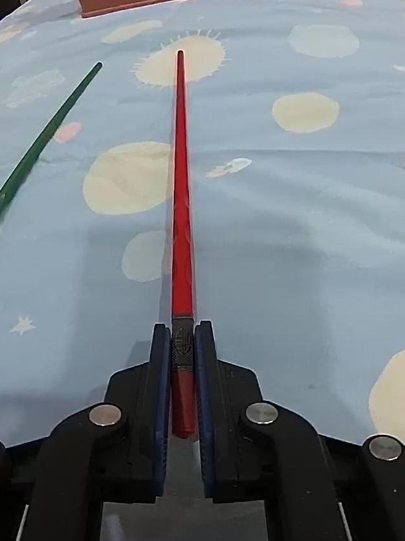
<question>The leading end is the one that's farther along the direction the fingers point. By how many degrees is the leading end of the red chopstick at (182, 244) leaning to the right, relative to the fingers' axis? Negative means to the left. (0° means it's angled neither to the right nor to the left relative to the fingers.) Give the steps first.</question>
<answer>Ends: upper (179, 50); lower (184, 438)
Axis, lower to upper (right, down, forward): [-0.04, -0.81, 0.59]
Fingers: [-0.05, -0.33, 0.94]
Result: -1</answer>
